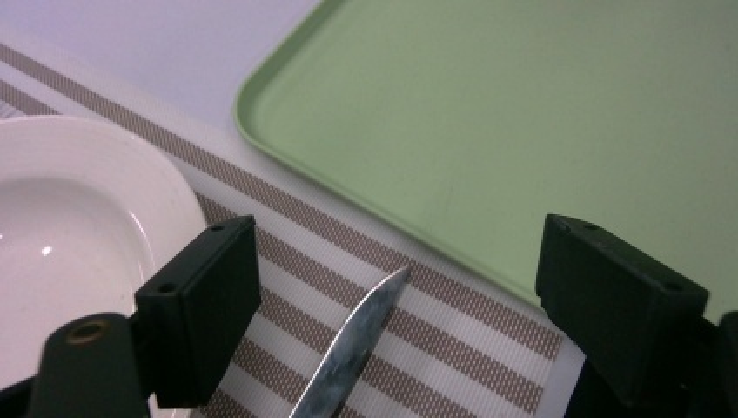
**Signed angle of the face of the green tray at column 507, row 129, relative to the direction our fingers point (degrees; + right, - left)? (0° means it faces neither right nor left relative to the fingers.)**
-8

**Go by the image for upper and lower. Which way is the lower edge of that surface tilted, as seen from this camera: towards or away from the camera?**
towards the camera

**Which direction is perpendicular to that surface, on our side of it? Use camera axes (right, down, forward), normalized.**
[-0.10, -0.42, -0.90]

